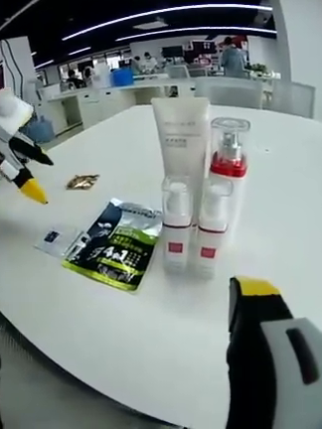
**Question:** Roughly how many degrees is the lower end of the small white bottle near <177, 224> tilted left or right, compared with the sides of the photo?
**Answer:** 2° left.

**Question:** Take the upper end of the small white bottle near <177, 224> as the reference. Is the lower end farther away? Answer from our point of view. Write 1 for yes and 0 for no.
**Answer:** 1

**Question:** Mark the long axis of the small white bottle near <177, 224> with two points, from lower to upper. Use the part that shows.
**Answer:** <174, 271> and <177, 177>

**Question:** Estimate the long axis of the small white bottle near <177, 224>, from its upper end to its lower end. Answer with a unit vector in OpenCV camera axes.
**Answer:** x=0.03, y=0.82, z=0.57

